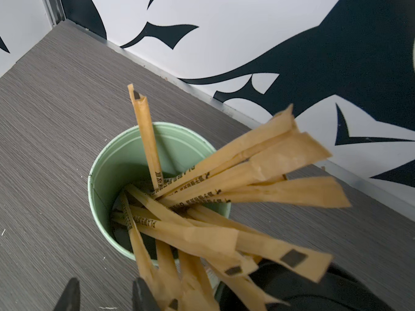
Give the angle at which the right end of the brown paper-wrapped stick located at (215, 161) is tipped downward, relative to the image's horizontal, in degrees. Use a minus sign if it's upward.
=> -31
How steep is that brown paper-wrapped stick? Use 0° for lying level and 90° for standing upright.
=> 59°
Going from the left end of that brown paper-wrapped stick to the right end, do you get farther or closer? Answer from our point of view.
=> Closer
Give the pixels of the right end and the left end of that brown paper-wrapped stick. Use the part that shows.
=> (297, 112) and (153, 197)
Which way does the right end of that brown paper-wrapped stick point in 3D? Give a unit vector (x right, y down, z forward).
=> x=0.71, y=-0.46, z=-0.54
